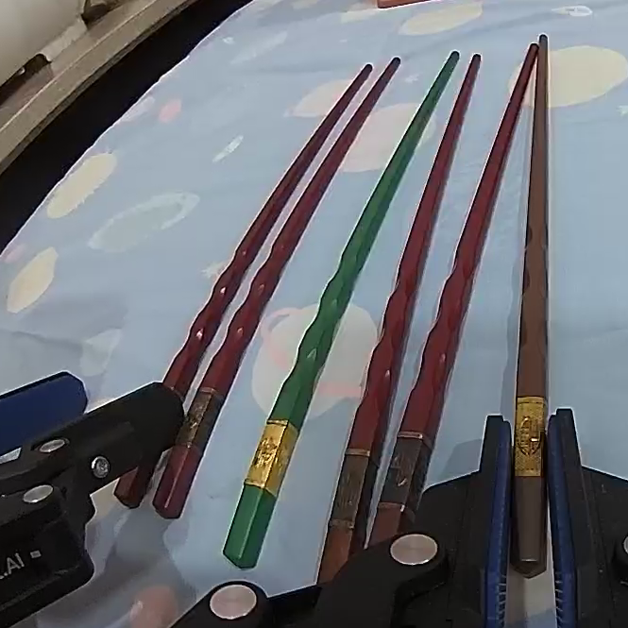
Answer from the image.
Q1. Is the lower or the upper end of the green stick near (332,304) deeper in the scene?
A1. Upper

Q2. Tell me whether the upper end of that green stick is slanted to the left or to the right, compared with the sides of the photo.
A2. Right

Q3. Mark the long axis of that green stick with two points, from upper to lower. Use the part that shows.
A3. (457,52) and (235,565)

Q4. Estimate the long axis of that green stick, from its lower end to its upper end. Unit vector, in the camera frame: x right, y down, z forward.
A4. (0.36, -0.77, 0.52)

